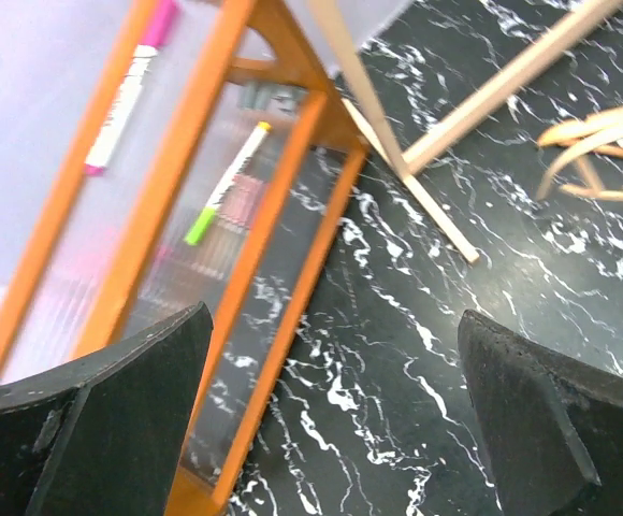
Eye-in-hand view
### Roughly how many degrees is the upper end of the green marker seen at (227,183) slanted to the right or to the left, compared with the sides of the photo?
32° right.

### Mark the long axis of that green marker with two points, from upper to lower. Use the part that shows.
(266,121) and (188,244)

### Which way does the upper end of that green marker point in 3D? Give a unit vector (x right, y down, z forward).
[0.54, -0.84, -0.03]

